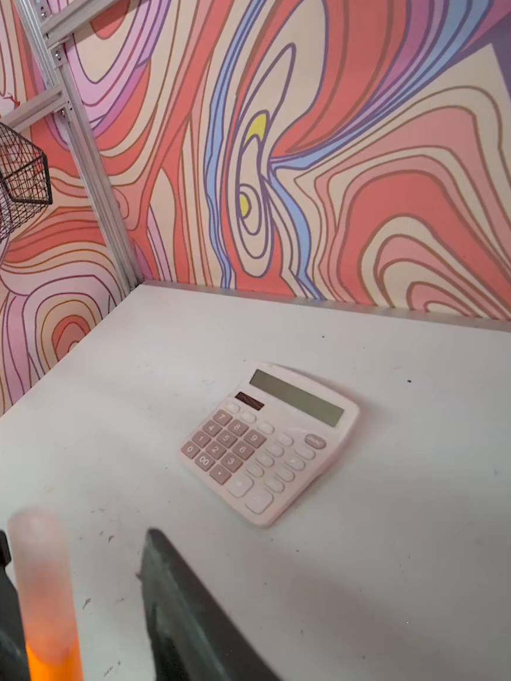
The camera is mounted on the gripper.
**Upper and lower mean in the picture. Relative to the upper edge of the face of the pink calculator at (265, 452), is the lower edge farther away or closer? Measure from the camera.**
closer

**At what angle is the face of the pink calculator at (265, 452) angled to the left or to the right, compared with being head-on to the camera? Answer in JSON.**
{"direction": "left", "degrees": 14}

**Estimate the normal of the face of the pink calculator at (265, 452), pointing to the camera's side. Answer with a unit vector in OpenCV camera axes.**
(-0.25, -0.68, -0.69)

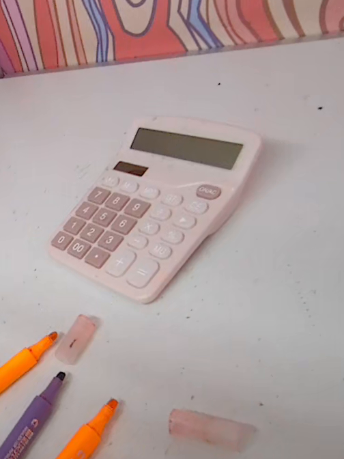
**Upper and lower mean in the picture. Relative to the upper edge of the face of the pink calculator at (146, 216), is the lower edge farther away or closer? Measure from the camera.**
closer

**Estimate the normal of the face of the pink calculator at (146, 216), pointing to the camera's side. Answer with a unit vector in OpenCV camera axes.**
(-0.25, -0.61, -0.75)

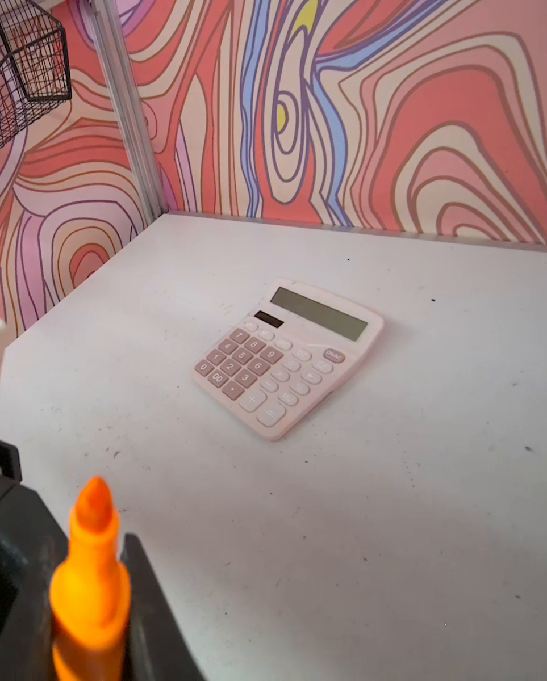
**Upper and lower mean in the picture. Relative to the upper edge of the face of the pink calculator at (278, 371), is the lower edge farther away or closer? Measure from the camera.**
closer

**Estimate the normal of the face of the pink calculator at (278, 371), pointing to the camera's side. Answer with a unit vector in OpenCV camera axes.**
(-0.17, -0.64, -0.75)

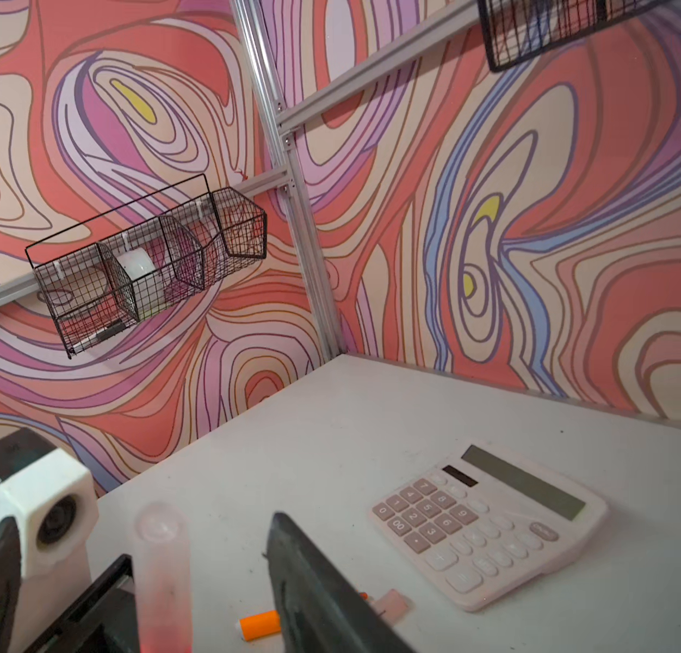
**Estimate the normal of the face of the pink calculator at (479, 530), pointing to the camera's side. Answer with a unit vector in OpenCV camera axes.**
(-0.32, -0.85, -0.41)

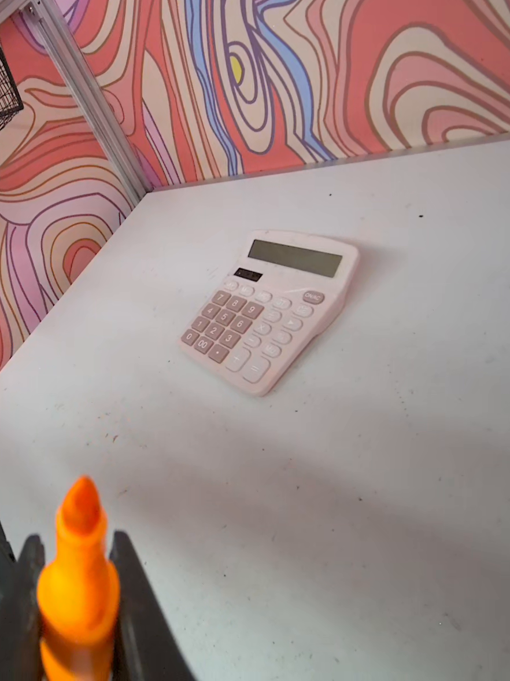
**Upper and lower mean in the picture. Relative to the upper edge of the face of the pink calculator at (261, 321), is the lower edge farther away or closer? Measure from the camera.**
closer

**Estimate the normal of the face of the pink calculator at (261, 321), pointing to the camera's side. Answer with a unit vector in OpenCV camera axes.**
(-0.39, -0.54, -0.75)

